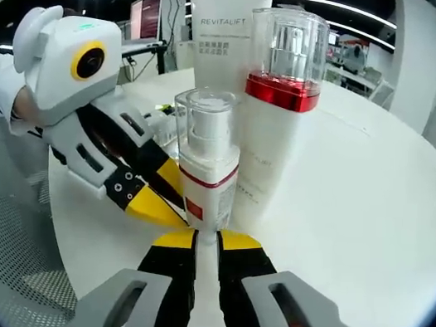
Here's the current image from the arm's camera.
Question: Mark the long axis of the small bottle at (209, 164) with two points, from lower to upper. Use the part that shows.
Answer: (209, 240) and (209, 88)

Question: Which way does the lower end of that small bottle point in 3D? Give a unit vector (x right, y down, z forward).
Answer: [-0.03, 0.81, 0.58]

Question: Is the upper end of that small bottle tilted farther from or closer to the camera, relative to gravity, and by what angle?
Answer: 6° farther from the camera.

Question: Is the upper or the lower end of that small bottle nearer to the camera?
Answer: The upper end.

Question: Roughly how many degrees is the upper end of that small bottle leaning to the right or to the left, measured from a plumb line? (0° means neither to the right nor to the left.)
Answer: 2° to the left.

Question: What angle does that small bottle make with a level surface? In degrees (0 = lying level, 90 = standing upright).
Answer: 83°.

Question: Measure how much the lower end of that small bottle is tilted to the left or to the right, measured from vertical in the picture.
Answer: 0°.

